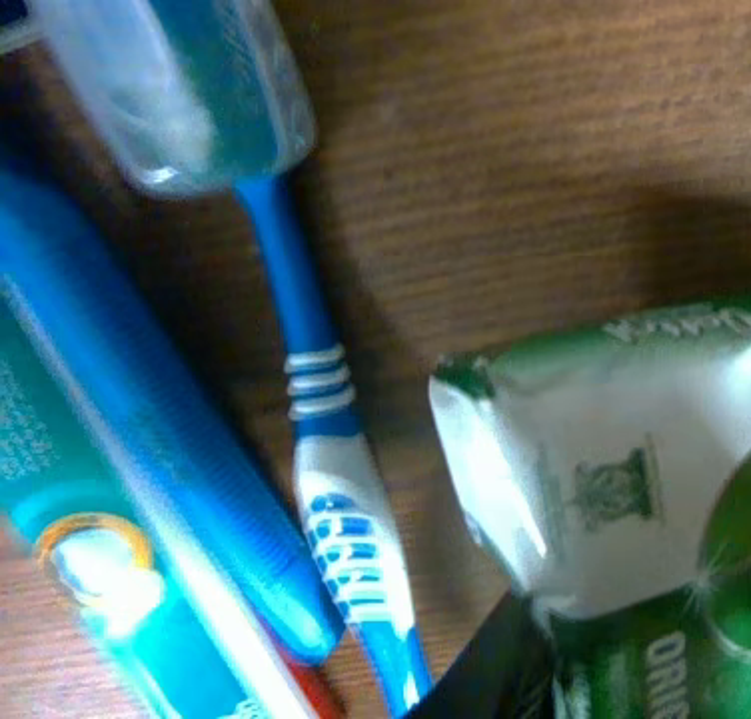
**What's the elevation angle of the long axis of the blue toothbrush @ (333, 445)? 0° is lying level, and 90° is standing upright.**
6 deg

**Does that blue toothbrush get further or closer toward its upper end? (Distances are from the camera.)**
closer

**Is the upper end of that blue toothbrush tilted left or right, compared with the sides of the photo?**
left

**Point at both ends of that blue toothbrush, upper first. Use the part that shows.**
(268, 178) and (402, 715)

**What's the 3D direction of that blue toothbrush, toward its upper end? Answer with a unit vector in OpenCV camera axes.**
(-0.21, -0.97, -0.14)

